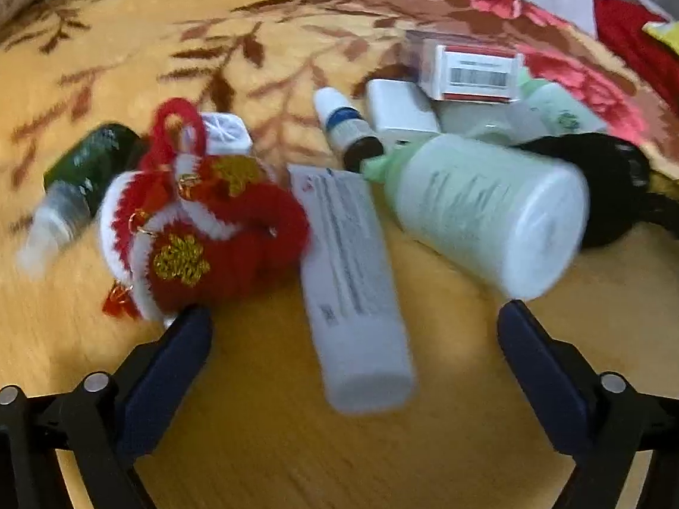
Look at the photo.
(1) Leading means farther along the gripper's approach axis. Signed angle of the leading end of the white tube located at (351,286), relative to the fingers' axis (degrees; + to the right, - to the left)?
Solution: -8
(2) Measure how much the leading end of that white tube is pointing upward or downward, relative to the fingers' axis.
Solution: 22 deg upward.
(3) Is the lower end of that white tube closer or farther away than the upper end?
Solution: Closer.
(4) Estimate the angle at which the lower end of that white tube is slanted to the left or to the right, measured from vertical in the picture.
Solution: 10 deg to the right.
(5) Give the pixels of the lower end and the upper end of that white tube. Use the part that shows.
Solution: (373,412) and (330,158)
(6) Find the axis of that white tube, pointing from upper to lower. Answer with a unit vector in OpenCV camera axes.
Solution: (0.10, 0.70, -0.71)
